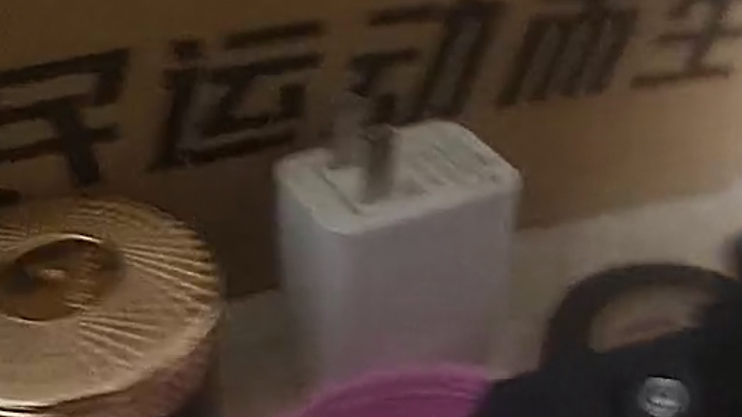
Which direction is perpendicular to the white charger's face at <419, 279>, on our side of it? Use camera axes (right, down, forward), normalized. [0.46, 0.50, -0.73]
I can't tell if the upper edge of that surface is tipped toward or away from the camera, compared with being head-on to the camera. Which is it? toward the camera
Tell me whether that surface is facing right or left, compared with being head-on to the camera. right
